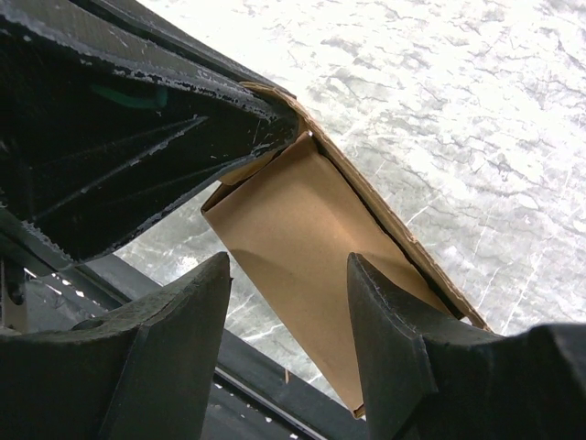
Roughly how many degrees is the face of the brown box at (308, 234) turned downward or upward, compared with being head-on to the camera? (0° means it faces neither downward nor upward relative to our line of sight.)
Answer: 11 degrees down.
